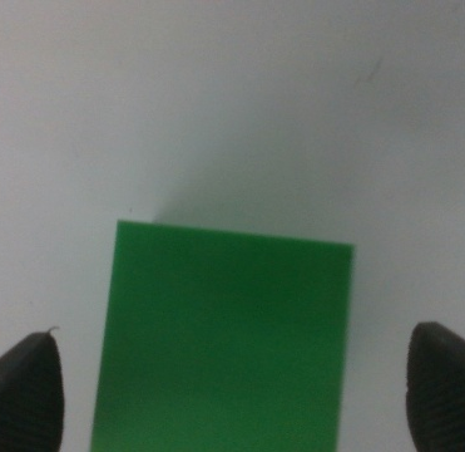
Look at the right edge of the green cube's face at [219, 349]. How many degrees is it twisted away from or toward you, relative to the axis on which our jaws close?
0 degrees
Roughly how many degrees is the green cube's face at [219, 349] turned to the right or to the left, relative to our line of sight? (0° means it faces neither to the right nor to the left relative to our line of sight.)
0 degrees
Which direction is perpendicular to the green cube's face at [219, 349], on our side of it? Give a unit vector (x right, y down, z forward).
x=0.02, y=-0.09, z=-1.00
